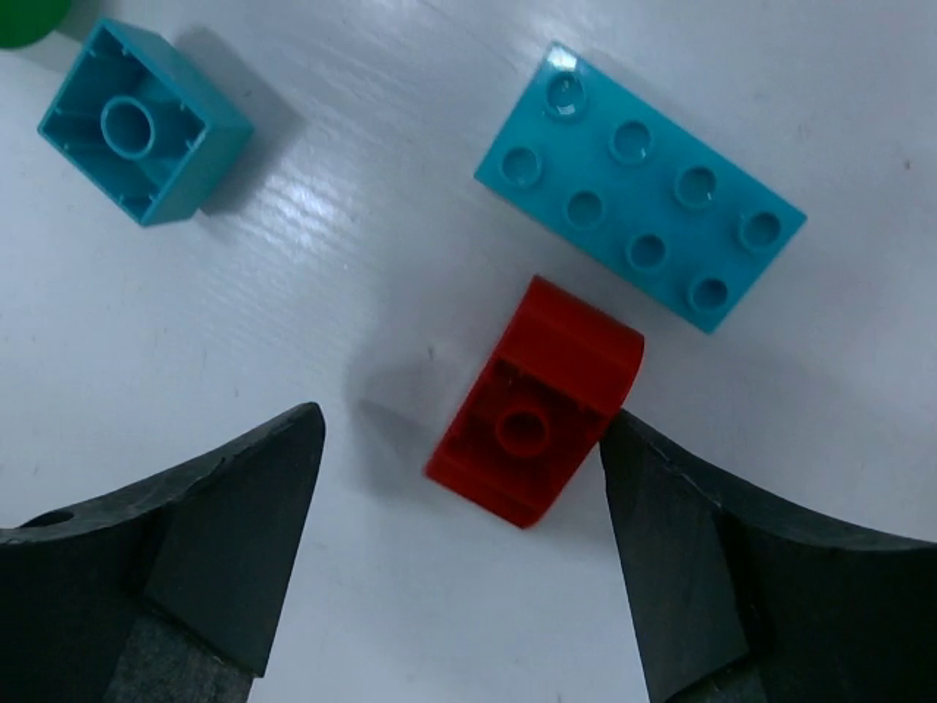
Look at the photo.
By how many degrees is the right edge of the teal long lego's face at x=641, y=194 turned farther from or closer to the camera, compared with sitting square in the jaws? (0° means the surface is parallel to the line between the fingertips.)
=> 7 deg closer
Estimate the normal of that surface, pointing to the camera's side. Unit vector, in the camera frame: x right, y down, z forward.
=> (-0.15, 0.31, -0.94)
